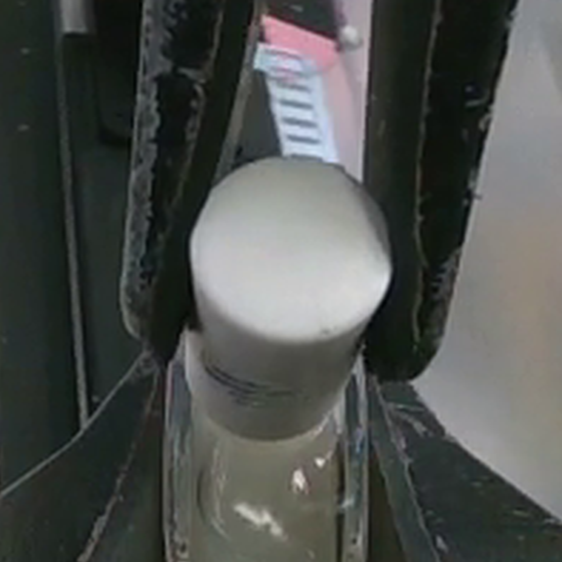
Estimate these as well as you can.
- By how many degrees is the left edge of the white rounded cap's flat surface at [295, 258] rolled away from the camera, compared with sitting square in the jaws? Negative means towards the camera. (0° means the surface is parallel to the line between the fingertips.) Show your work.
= Normal (right, down, forward): x=0.06, y=-0.22, z=-0.97
Line between the fingertips: x=1.00, y=0.00, z=-0.01
Result: -4
